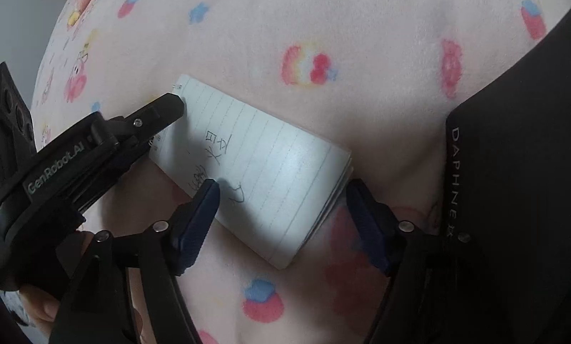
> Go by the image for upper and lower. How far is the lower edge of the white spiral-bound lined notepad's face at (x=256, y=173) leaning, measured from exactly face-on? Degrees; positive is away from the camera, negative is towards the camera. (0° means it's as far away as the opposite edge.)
5
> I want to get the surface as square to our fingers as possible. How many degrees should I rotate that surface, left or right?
Turn it 21° right.
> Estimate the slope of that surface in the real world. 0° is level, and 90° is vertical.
2°.
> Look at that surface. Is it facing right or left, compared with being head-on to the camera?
Left.
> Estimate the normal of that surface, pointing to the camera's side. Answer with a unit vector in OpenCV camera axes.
[-0.33, 0.09, -0.94]
